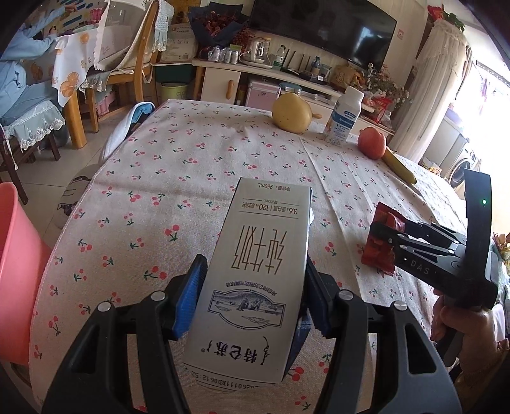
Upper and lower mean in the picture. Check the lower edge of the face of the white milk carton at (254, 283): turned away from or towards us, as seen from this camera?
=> Towards
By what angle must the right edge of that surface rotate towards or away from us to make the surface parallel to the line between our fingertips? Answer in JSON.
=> {"turn": "away", "degrees": 2}
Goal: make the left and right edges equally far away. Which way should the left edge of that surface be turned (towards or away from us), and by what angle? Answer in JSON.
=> {"turn": "towards", "degrees": 1}
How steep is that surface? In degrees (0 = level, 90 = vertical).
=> 14°
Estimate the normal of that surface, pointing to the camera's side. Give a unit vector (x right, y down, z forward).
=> x=-0.02, y=-0.62, z=-0.79
